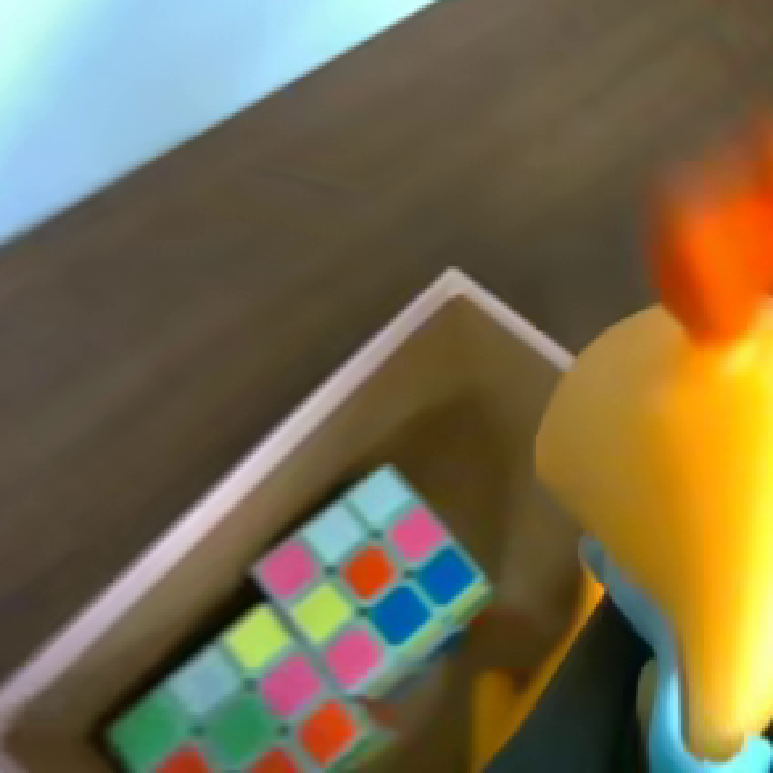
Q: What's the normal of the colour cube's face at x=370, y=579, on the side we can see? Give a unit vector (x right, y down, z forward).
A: x=-0.19, y=-0.37, z=-0.91
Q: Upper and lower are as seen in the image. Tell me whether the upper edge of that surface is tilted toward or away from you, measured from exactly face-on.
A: away
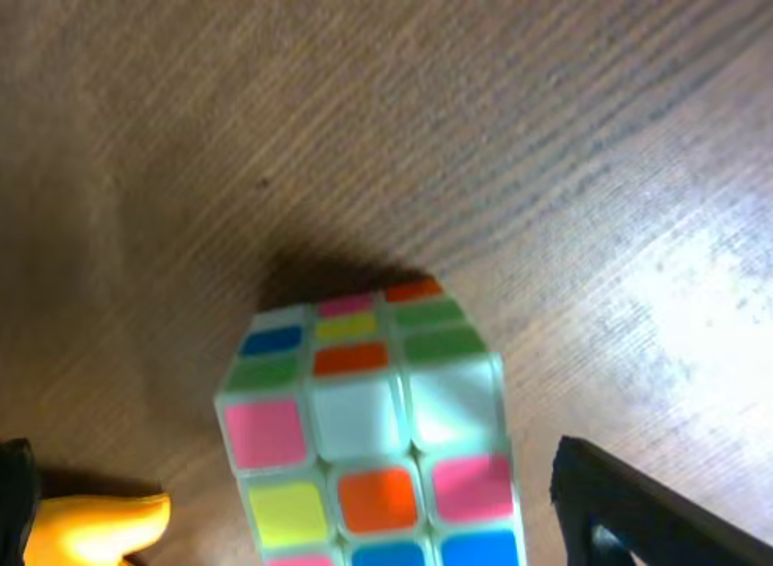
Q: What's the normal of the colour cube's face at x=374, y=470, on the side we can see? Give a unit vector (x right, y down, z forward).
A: x=0.10, y=0.26, z=-0.96
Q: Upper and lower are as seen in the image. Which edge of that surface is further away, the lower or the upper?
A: lower
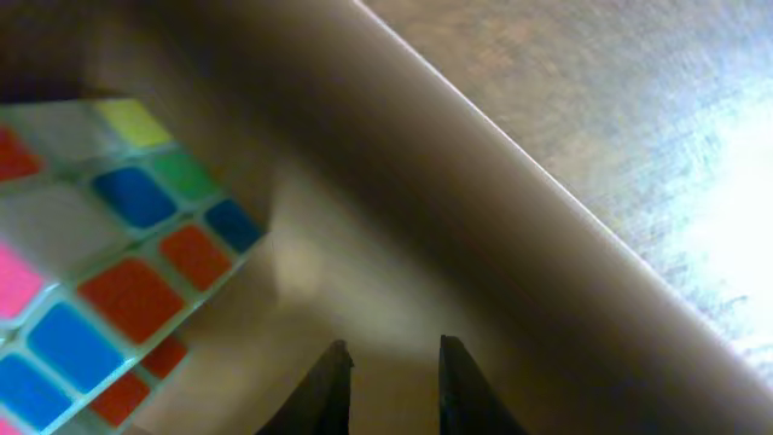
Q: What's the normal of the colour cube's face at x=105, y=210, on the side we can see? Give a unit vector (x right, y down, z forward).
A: x=0.76, y=-0.51, z=-0.40
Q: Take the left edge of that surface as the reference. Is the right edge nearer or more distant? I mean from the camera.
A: more distant
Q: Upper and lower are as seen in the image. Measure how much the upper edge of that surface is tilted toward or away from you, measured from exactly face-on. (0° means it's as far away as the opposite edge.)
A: away by 34 degrees
